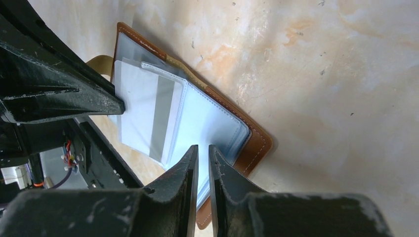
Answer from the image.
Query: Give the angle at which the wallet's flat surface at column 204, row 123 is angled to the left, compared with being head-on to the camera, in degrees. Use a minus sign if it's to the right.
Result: 38
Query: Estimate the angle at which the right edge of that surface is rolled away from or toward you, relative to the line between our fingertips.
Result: Toward me by 36 deg.
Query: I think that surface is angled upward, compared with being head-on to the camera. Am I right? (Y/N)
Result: N
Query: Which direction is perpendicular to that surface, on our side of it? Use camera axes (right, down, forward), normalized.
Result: (-0.59, 0.21, -0.78)
